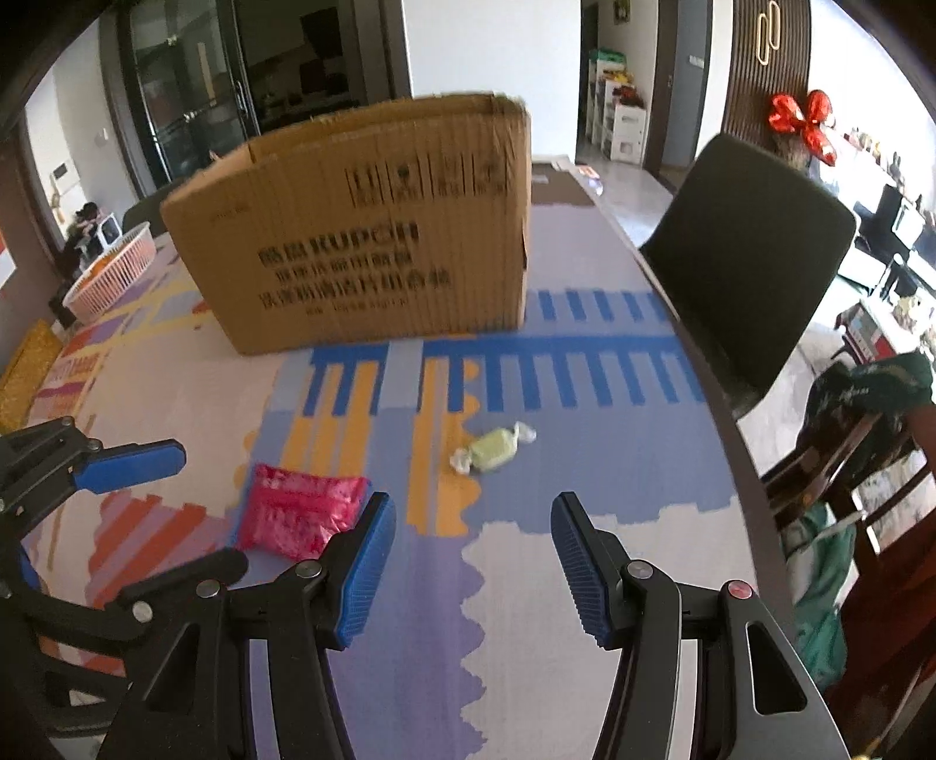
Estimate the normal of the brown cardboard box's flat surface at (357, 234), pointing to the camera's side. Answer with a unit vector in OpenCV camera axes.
(0.02, 0.80, -0.61)
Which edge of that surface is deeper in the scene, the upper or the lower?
Lower.
